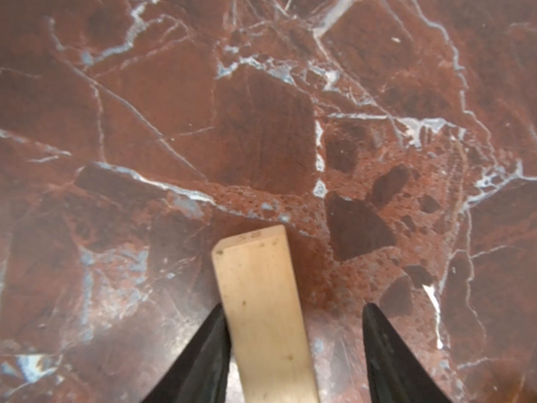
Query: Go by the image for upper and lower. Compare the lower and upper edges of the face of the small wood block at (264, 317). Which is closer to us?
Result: Upper
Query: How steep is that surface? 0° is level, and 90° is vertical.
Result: 2 degrees
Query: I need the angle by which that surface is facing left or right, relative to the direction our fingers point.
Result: Right by 3 degrees
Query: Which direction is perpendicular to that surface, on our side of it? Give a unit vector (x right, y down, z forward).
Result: x=-0.06, y=0.16, z=-0.99
